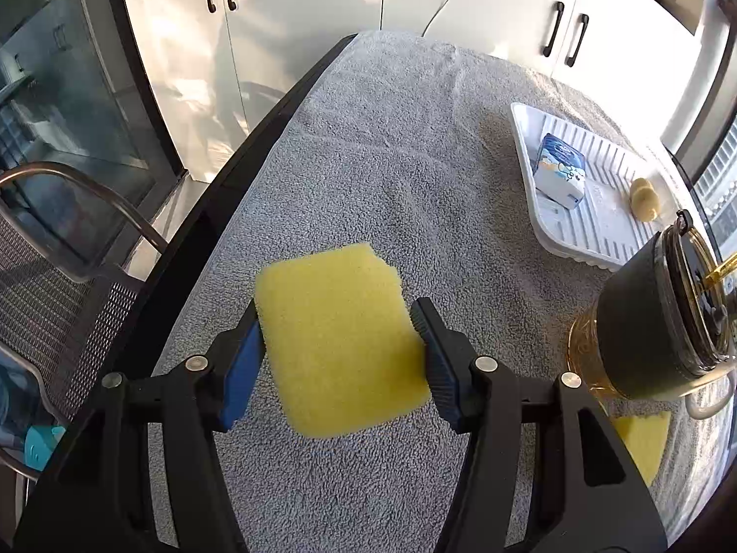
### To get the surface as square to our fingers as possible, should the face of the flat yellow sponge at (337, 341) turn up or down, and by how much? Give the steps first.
Normal (right, down, forward): (0.19, -0.31, -0.93)
Fingers: (-0.10, -0.42, 0.90)
Result: Turn it 42° down

